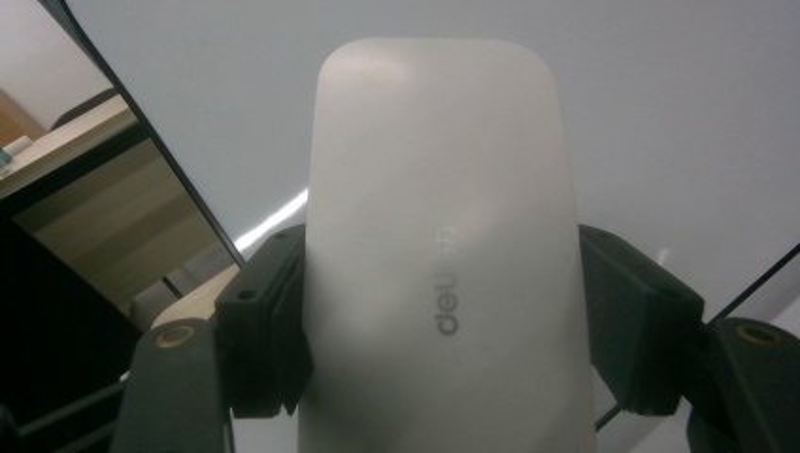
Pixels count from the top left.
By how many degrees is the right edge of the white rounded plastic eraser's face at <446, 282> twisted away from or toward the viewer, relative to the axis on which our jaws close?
1° away

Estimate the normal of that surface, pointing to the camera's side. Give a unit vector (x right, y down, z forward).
(0.02, -0.25, -0.97)

